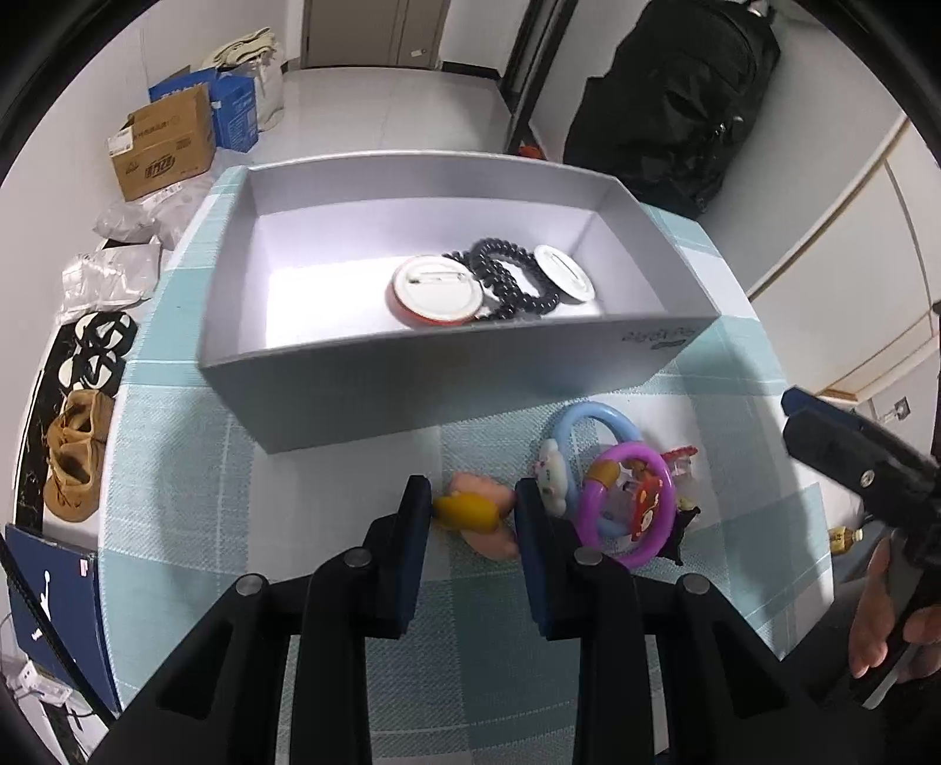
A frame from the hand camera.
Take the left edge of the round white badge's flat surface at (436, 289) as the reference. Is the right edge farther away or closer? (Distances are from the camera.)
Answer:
farther away
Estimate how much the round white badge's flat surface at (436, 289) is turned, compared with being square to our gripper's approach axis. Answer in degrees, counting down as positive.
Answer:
-40
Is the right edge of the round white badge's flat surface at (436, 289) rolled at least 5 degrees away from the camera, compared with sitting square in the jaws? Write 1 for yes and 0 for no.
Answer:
1
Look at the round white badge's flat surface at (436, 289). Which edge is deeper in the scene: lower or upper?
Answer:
upper
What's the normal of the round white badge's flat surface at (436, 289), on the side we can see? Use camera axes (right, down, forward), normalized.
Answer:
x=0.26, y=-0.44, z=-0.86
